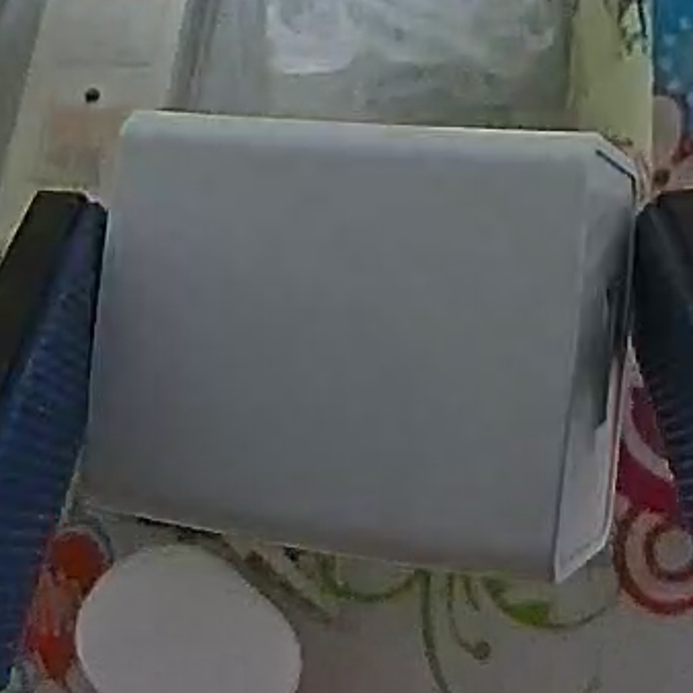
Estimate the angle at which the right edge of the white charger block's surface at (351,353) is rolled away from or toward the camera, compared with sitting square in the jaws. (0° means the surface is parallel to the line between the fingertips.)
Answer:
19° toward
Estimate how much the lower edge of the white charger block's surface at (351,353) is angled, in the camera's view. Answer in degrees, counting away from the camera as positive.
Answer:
2
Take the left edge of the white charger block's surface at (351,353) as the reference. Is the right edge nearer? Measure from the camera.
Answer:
yep
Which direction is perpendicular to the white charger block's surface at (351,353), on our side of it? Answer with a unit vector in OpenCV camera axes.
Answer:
[-0.34, 0.03, -0.94]
